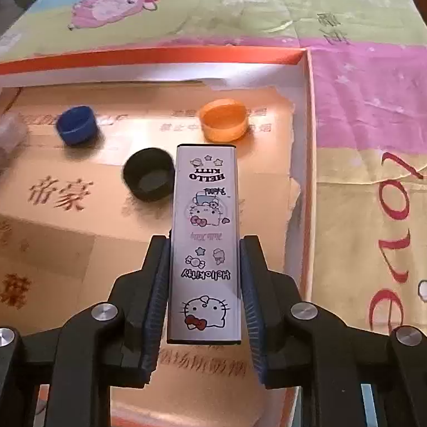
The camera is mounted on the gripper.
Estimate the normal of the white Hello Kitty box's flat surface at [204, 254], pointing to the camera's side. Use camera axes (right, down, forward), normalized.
(0.03, -0.38, -0.92)
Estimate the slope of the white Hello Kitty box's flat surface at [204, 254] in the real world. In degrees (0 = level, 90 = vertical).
11 degrees.
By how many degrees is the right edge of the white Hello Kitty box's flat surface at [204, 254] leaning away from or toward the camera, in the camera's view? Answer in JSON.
{"direction": "away", "degrees": 1}
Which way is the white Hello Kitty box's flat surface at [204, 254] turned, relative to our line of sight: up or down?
Up.
